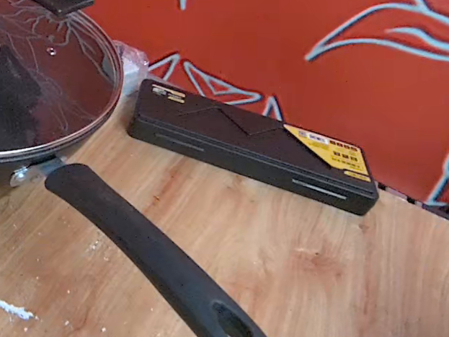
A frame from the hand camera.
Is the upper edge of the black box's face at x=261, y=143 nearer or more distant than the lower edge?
More distant.
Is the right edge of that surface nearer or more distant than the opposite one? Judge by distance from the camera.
More distant.
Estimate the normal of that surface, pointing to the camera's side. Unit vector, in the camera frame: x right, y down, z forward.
x=0.37, y=-0.74, z=-0.57
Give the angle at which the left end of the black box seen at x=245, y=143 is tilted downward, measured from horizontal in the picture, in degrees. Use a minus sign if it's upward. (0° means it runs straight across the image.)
-18
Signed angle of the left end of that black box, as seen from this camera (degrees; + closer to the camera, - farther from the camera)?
13
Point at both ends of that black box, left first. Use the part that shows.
x=133, y=106 and x=382, y=187
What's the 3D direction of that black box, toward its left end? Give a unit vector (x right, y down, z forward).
x=-0.93, y=-0.31, z=-0.19
